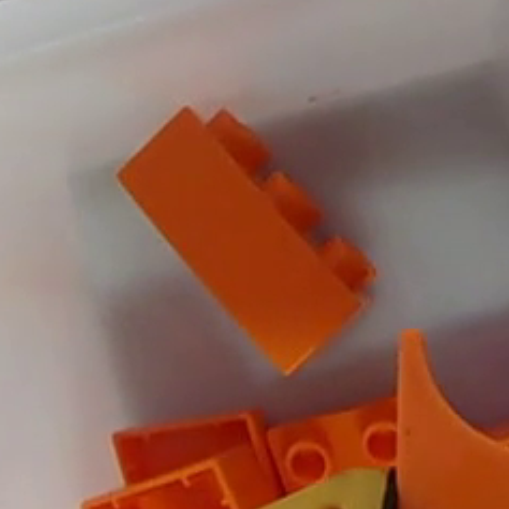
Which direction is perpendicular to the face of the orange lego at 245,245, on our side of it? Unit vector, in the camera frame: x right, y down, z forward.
[-0.24, -0.01, -0.97]
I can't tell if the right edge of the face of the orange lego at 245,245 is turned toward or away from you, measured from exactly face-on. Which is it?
Toward.
